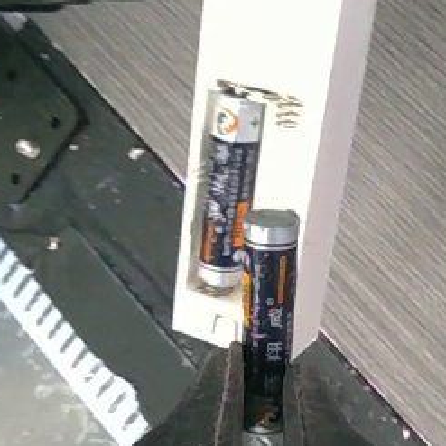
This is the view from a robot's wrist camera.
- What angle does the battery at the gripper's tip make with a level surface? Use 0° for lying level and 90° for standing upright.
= 12 deg
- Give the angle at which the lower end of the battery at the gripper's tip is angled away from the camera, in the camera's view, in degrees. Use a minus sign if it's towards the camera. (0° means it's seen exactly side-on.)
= 16
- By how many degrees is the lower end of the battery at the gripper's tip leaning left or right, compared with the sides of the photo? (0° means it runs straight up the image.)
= left by 7 deg
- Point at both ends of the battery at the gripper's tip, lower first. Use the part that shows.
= (x=215, y=292) and (x=239, y=94)
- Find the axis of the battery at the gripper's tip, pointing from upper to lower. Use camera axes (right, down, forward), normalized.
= x=-0.12, y=0.95, z=0.30
